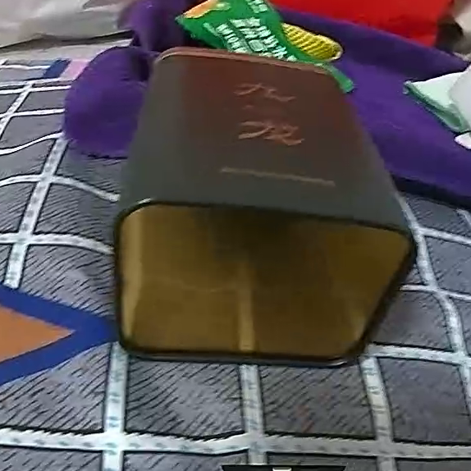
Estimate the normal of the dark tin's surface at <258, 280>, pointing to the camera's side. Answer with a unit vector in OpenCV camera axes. (0.05, 0.65, -0.76)
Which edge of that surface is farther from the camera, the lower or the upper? lower
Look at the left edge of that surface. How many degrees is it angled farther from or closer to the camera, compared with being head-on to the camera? 6° closer
